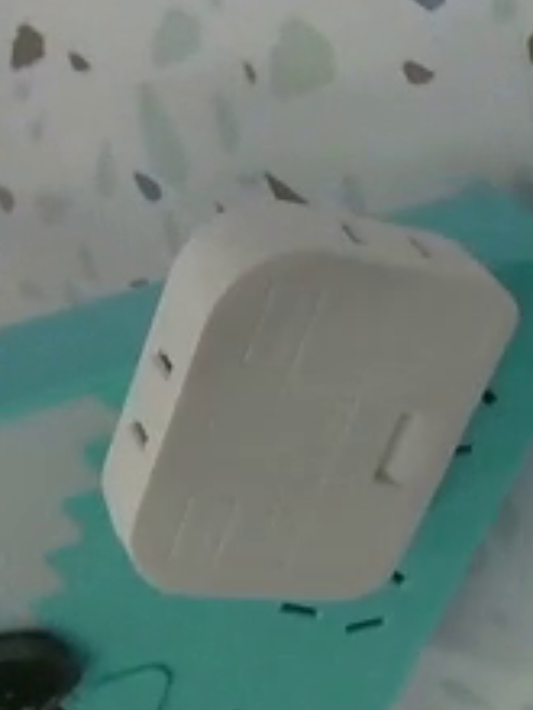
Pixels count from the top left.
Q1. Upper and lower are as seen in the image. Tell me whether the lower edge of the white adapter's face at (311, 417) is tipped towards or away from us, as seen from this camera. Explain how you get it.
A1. Normal (right, down, forward): (0.28, 0.50, -0.82)
Result: Away

